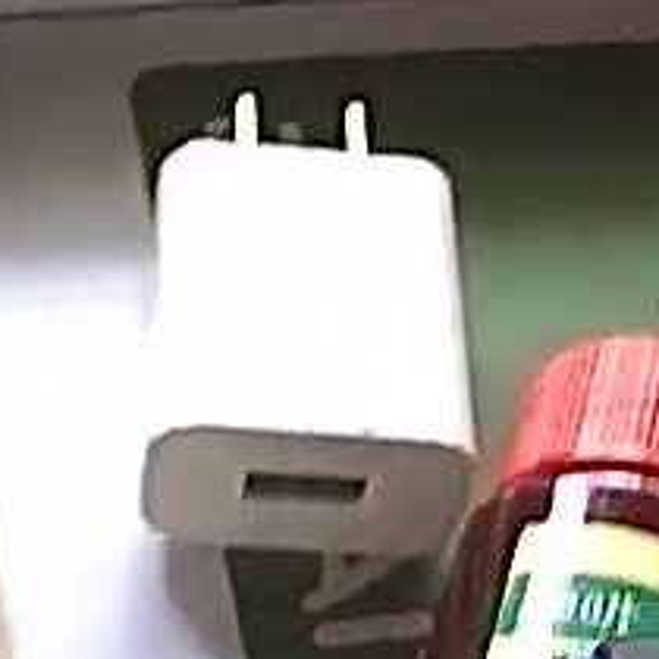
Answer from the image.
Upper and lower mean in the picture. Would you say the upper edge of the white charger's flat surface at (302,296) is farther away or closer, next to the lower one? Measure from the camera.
farther away
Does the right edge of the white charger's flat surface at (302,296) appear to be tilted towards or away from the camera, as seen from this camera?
away
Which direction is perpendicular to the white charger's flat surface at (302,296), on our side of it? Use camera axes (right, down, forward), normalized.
(0.13, -0.65, -0.75)
